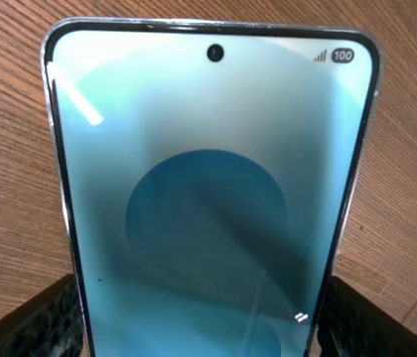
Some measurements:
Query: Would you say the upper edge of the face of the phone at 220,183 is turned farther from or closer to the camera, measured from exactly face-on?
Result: Closer
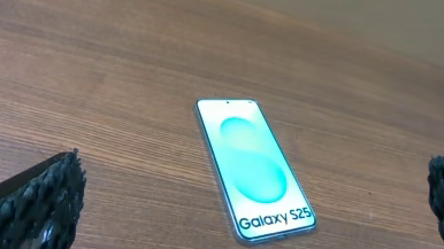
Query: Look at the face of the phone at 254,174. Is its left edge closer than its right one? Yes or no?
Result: Yes
